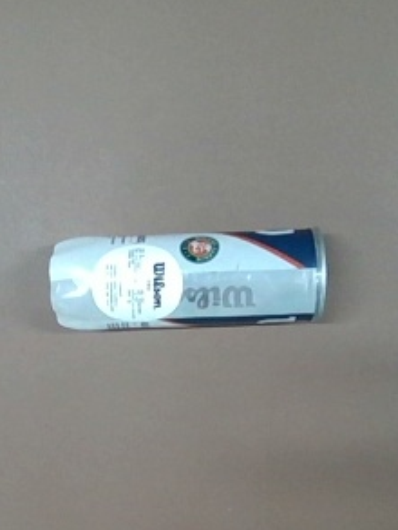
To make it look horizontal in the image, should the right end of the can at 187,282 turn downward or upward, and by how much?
Turn it 4° down

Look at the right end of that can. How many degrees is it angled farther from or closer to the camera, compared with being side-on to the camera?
1° closer

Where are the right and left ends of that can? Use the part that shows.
326,272 and 50,291

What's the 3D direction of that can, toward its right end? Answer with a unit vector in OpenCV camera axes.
x=1.00, y=-0.06, z=0.01

